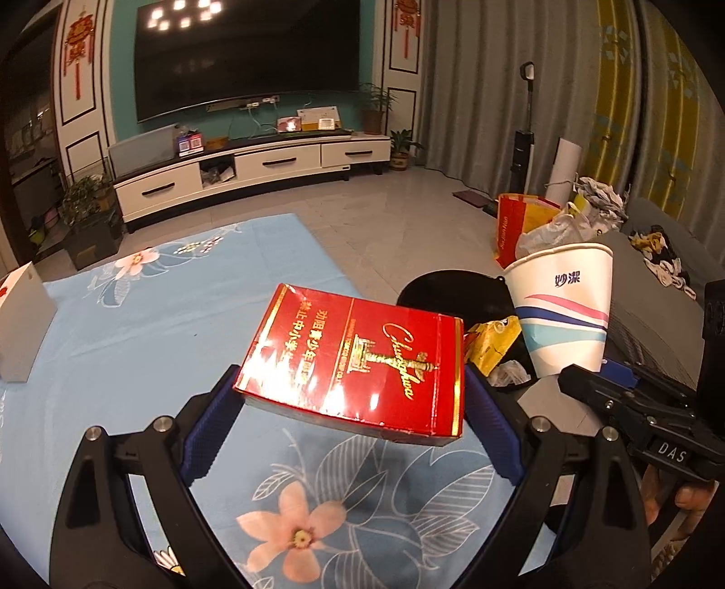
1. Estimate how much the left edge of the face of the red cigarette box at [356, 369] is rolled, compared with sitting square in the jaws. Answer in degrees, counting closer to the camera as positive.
2
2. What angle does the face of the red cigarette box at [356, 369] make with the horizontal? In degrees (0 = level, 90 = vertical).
10 deg.
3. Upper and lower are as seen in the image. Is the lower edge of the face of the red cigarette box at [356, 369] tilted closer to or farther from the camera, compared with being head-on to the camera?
Closer.
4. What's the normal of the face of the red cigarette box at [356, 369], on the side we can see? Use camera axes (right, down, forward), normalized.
[0.09, -0.62, -0.78]
